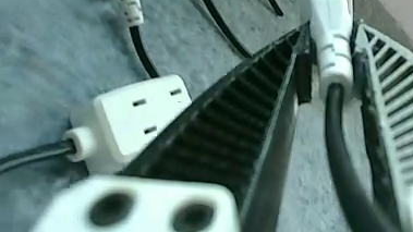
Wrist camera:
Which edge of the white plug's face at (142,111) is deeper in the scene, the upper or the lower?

the upper edge

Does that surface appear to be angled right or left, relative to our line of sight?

right

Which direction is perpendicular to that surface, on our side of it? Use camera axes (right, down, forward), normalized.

[0.69, -0.32, -0.65]

